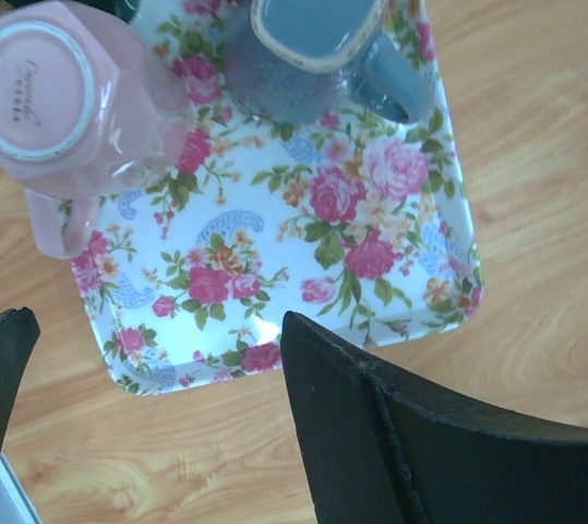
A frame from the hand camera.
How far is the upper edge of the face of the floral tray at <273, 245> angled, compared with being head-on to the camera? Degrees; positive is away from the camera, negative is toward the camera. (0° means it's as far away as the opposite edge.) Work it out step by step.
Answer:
Normal (right, down, forward): [0.09, 0.19, -0.98]
Result: -9
